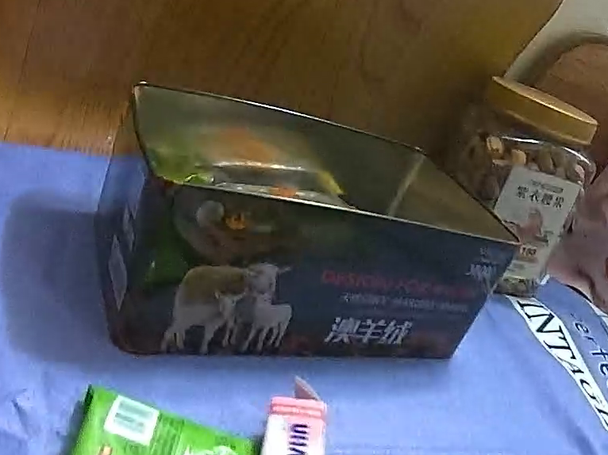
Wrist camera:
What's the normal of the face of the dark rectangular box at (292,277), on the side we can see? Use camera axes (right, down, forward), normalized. (0.35, 0.52, -0.78)
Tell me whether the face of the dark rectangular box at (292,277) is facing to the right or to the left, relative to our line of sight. to the right
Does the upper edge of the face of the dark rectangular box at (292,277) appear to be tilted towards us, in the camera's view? yes
